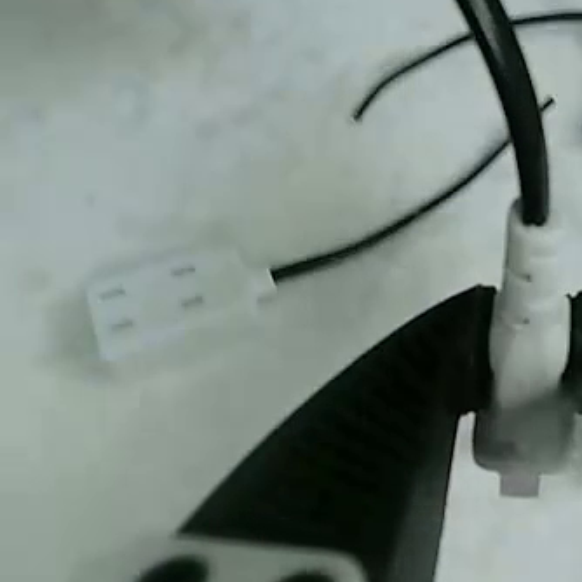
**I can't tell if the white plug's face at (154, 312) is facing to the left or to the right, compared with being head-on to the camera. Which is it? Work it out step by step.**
Normal (right, down, forward): [-0.11, -0.50, -0.86]
Result: Left

